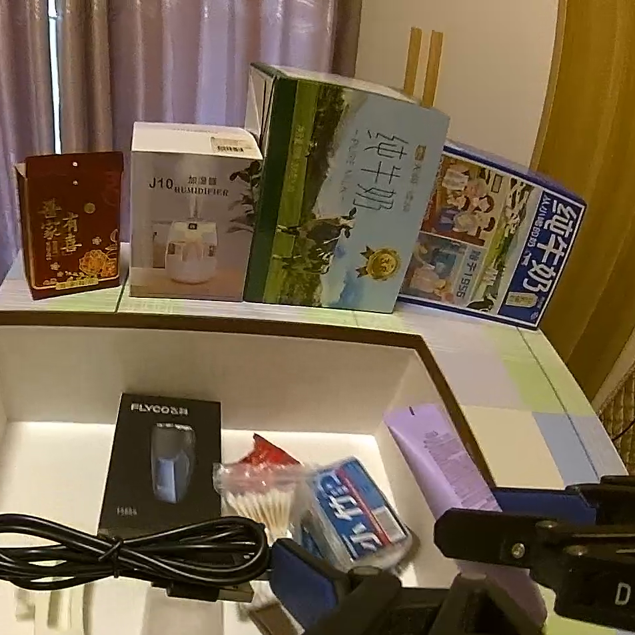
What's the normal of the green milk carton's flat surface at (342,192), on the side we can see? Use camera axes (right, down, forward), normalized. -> x=0.26, y=0.60, z=-0.76
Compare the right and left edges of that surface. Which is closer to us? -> Left.
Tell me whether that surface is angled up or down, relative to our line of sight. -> Down.
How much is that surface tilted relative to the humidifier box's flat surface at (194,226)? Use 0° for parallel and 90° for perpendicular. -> 1 degree.
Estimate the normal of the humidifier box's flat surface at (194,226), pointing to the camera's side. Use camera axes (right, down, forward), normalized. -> x=0.25, y=0.58, z=-0.77
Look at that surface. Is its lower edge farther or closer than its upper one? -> Farther.
